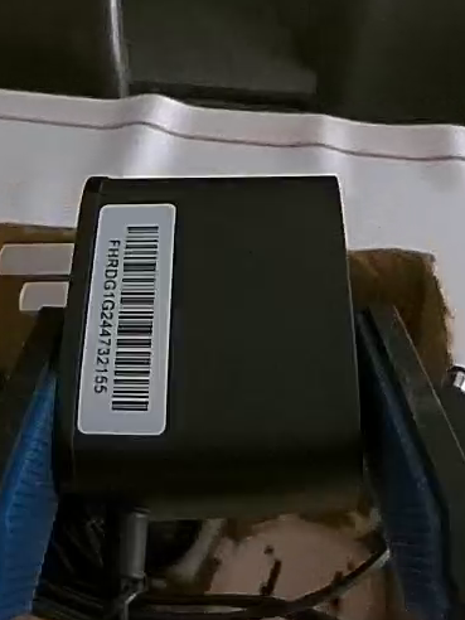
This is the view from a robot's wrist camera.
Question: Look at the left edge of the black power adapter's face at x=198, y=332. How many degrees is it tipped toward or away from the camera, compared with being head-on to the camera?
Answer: 3° away from the camera

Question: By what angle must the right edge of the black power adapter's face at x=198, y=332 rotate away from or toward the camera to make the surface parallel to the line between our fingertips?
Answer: turn it 2° away from the camera

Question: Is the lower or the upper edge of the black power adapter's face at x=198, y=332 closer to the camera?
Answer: the lower edge

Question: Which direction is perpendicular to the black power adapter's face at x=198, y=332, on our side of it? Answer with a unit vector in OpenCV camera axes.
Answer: x=0.00, y=-0.45, z=-0.89

